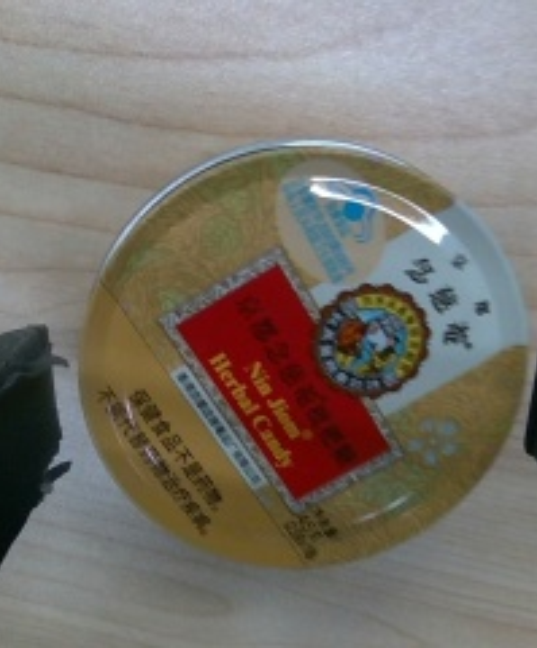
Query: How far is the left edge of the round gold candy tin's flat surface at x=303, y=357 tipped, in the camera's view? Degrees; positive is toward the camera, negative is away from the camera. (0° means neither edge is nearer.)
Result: 9
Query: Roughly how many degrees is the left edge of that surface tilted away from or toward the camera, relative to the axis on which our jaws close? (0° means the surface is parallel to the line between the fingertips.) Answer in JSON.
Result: {"direction": "toward", "degrees": 2}
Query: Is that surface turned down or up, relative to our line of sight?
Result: down
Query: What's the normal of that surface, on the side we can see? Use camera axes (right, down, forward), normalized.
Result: x=0.08, y=0.31, z=-0.95
